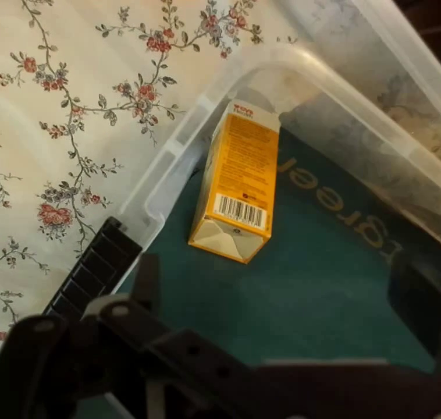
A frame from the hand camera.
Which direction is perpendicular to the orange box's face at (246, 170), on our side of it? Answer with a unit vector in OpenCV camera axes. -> (0.36, -0.56, -0.75)
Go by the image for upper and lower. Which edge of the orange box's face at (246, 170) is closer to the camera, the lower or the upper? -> Lower.
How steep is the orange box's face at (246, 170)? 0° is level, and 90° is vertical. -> 54°.
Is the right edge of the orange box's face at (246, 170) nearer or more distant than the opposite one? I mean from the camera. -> More distant.
